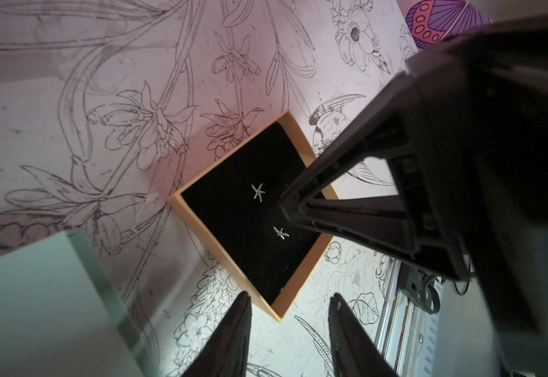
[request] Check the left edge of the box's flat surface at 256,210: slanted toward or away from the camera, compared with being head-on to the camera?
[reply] toward
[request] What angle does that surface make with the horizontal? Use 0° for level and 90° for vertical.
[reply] 3°
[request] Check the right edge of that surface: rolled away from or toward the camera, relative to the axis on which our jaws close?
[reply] away
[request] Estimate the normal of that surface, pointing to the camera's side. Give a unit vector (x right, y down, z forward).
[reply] (0.51, -0.06, -0.86)
